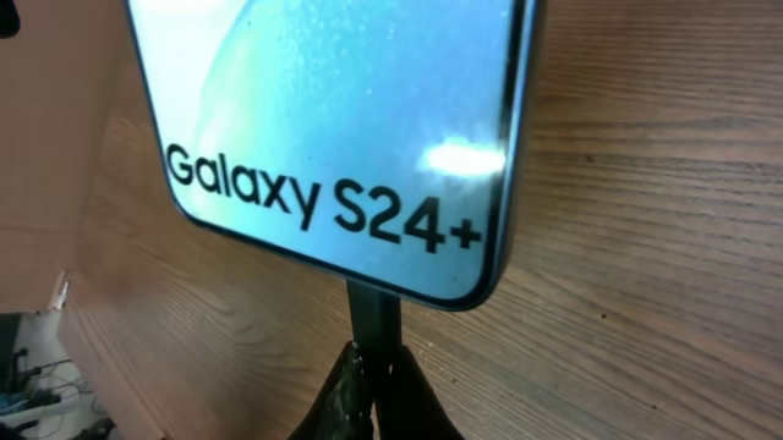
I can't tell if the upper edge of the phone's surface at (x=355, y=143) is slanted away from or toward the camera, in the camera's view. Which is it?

toward

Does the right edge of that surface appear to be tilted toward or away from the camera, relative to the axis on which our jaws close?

toward

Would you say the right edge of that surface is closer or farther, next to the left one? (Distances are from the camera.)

closer

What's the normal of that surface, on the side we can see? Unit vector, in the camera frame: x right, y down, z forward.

x=-0.46, y=0.32, z=-0.83

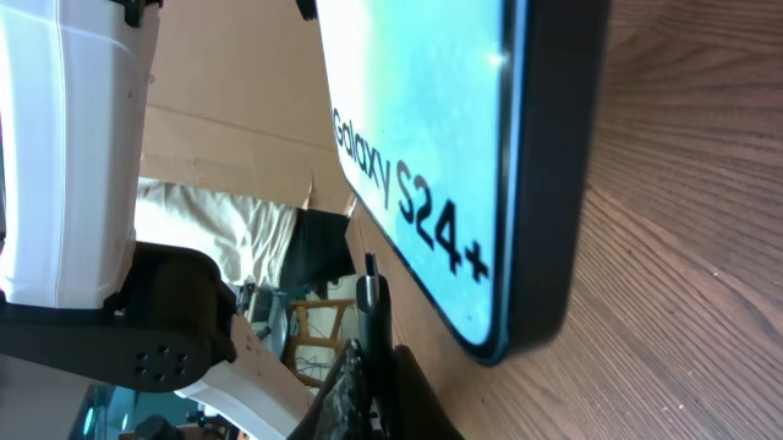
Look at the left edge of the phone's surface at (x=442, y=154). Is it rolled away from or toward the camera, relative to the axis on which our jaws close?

away

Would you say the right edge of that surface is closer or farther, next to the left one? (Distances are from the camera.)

closer

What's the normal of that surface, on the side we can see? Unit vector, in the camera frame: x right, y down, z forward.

x=-0.94, y=0.15, z=-0.30

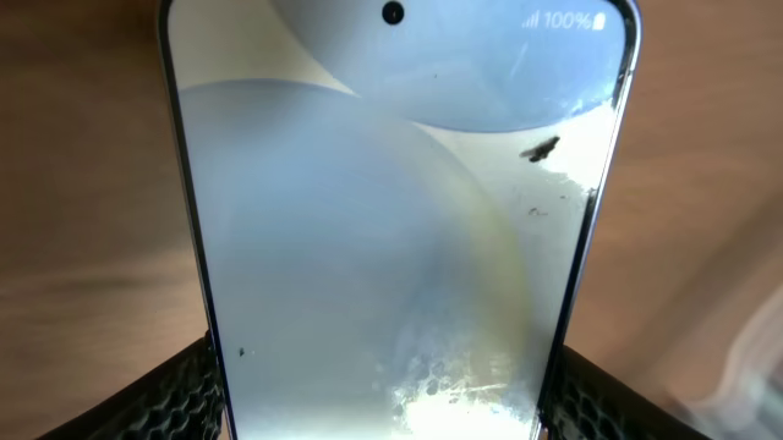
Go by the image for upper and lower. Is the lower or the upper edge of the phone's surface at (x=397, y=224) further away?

lower

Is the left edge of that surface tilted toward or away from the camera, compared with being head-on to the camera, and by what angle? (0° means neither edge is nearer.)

1° away

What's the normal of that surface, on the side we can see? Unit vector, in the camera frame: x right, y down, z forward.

x=-0.03, y=0.37, z=-0.93

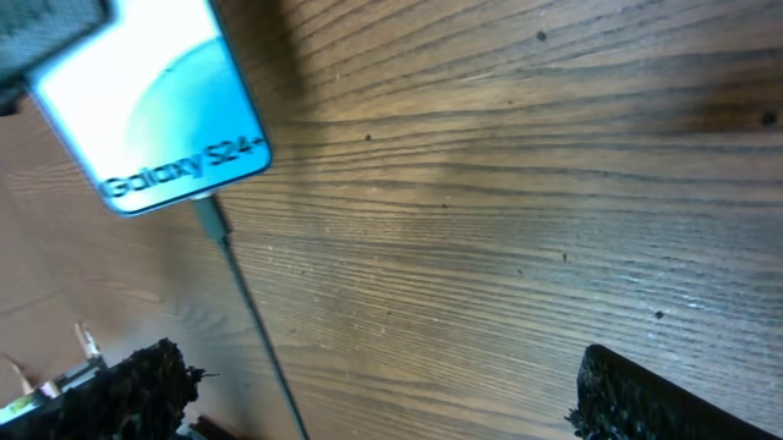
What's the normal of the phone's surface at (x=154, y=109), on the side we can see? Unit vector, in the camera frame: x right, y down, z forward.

x=0.14, y=0.38, z=-0.92

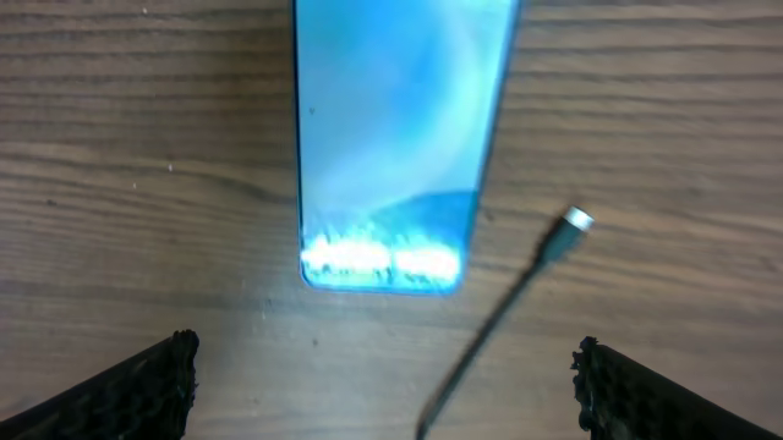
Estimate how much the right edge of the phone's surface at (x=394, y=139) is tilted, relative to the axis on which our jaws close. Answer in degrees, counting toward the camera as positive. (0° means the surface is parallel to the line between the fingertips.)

-1

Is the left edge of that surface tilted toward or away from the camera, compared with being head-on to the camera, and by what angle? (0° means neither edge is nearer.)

1° toward

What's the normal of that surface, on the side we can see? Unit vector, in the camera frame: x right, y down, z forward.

x=0.01, y=0.50, z=-0.87

